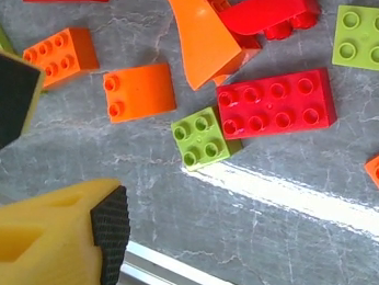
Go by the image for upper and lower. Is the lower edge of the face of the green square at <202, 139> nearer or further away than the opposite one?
further away
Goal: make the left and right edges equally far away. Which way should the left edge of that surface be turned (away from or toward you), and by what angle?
turn it 29° toward me
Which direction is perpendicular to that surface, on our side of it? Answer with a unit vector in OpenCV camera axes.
[-0.50, 0.16, -0.85]
